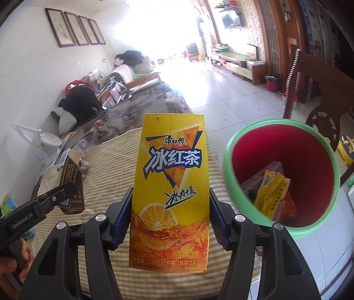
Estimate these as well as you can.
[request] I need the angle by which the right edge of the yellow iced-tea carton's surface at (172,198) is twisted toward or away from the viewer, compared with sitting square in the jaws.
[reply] 3 deg toward the viewer.
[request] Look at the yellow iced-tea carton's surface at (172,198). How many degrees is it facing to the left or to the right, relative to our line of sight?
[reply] 2 deg to the left.
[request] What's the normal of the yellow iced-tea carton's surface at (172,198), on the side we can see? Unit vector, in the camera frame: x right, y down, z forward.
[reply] x=0.00, y=-0.41, z=-0.91
